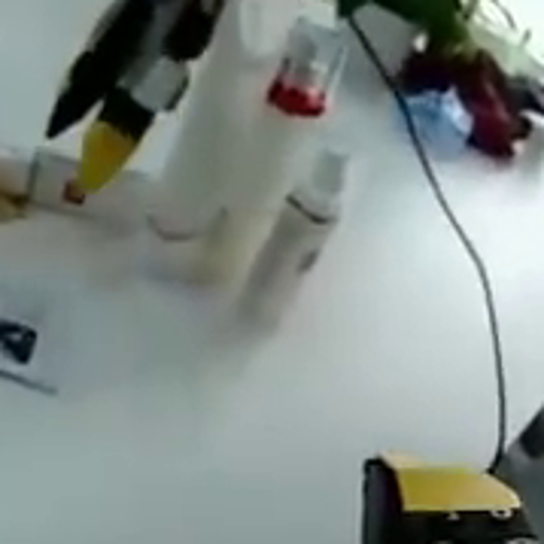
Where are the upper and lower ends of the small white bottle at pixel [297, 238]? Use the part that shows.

[343, 152] and [248, 322]

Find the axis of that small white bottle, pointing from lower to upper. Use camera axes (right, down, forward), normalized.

[0.46, -0.77, -0.44]

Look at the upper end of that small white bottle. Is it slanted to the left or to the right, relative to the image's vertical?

Right

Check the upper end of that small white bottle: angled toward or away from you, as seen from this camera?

Toward

